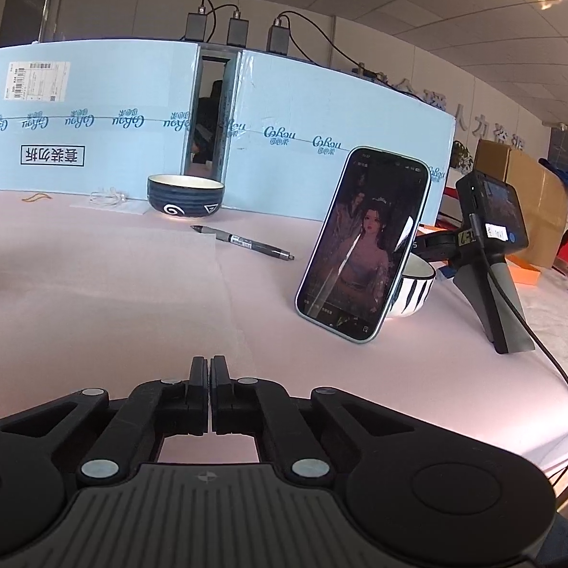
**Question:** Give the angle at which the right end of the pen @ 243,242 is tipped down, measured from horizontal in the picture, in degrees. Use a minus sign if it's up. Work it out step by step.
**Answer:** Ends: right 294,258; left 191,226
Result: 18

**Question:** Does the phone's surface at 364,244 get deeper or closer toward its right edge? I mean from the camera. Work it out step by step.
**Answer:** Normal (right, down, forward): (-0.40, -0.12, -0.91)
Result: Closer

